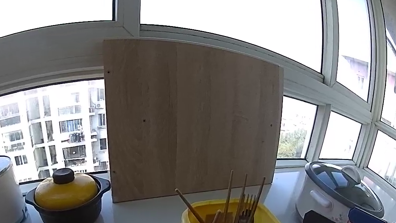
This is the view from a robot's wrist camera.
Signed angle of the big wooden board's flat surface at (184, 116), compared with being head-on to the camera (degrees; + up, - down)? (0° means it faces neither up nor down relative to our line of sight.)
-5
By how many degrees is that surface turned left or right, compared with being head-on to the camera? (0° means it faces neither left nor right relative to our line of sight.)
Right by 24°.
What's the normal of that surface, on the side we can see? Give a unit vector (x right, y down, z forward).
x=0.46, y=0.07, z=-0.89
